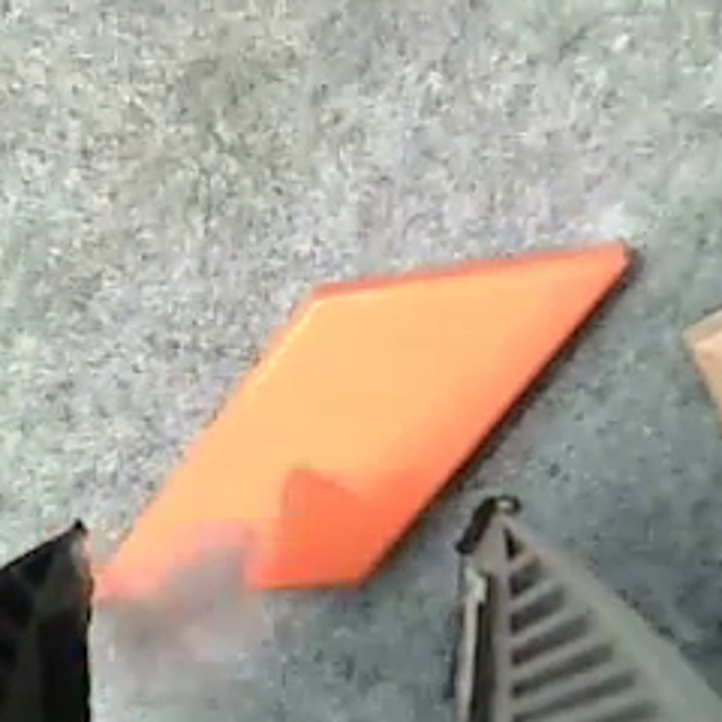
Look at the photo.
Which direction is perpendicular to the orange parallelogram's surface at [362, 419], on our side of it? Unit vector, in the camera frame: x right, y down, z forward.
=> (-0.05, 0.22, -0.97)
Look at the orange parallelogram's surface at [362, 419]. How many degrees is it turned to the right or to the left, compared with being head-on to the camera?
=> Left by 3 deg.
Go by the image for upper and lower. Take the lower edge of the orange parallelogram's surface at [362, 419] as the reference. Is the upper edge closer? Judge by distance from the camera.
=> Yes.
